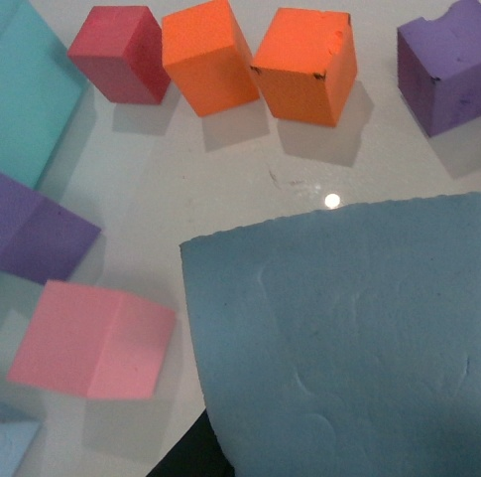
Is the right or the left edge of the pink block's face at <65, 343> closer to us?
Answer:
Right.
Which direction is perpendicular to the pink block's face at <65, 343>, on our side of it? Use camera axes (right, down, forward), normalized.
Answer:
(-0.36, -0.35, -0.86)
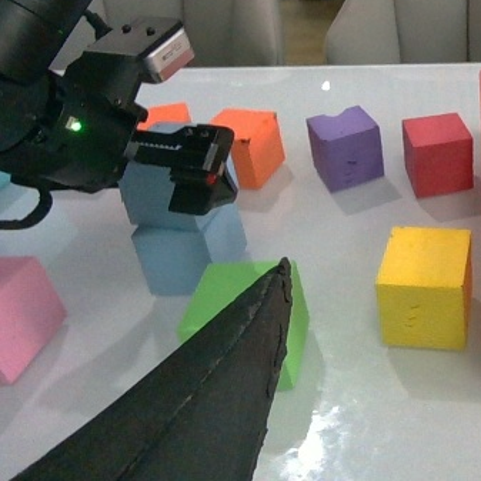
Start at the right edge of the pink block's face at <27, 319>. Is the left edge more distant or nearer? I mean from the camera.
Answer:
Nearer.
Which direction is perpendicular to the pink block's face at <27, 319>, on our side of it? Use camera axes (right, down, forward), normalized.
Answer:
(0.93, 0.02, -0.35)
